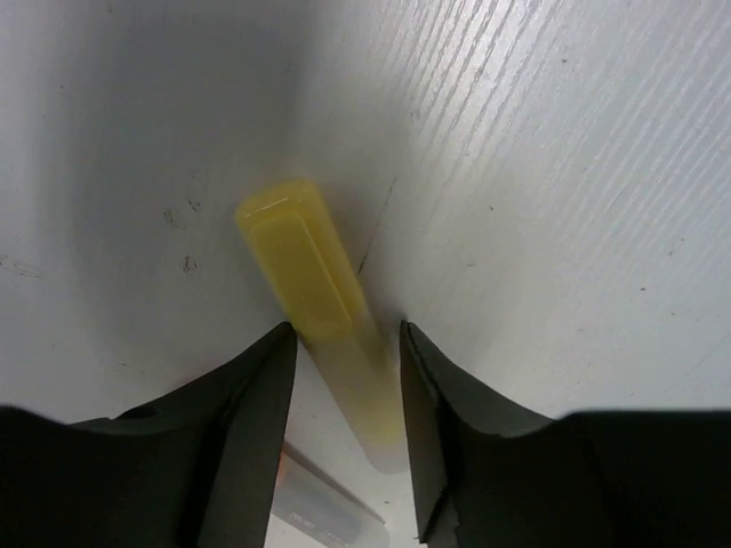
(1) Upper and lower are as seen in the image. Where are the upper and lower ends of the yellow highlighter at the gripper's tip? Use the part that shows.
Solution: (266, 188) and (403, 467)
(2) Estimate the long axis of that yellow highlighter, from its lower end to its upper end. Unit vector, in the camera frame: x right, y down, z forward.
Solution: x=-0.32, y=-0.79, z=-0.52
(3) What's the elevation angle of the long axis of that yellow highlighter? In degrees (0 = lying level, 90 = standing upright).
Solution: 2°
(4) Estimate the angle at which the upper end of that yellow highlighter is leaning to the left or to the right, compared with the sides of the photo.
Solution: 26° to the left
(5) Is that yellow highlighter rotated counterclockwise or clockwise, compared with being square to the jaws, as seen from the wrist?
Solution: Counterclockwise
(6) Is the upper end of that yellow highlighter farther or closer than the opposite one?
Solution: Closer
